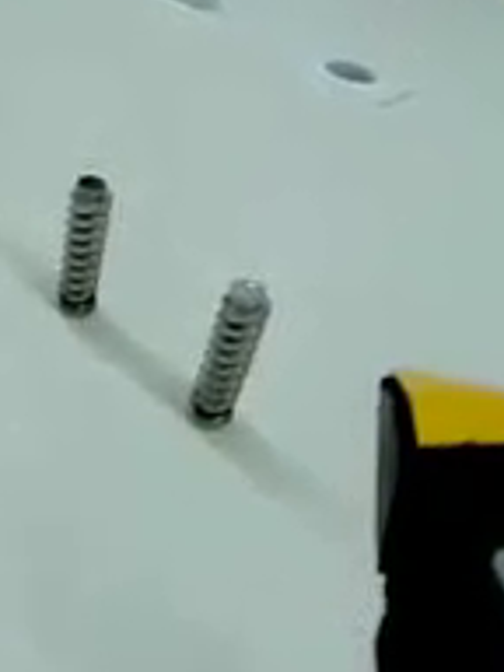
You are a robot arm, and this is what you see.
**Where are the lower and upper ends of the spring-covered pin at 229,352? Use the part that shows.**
203,423 and 254,280

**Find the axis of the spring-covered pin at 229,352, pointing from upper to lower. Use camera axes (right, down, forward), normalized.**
[-0.25, 0.72, 0.65]

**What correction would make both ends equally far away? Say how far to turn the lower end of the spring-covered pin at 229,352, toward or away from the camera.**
Turn it toward the camera by 43 deg

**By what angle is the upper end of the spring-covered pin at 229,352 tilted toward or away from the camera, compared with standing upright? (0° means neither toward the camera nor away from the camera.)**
0 deg

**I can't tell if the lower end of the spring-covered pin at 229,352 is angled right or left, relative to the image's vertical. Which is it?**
Left

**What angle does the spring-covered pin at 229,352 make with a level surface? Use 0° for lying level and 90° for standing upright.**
89 deg

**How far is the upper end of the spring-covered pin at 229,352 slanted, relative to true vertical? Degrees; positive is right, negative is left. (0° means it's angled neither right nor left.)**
1

